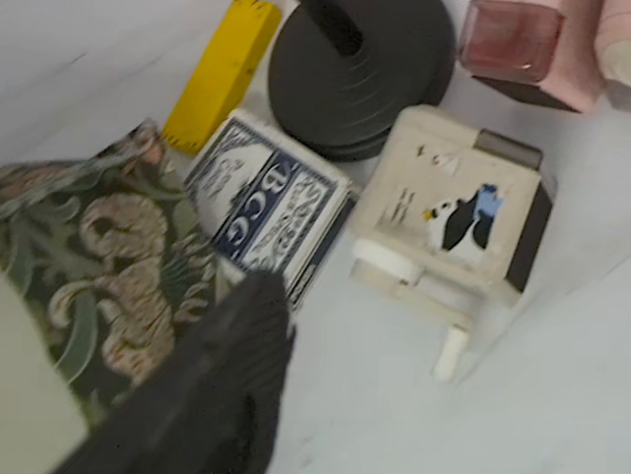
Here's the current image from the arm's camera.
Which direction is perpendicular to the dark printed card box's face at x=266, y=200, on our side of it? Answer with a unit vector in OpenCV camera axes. x=-0.45, y=-0.22, z=-0.87
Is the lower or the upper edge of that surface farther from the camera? Upper
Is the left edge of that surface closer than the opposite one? No
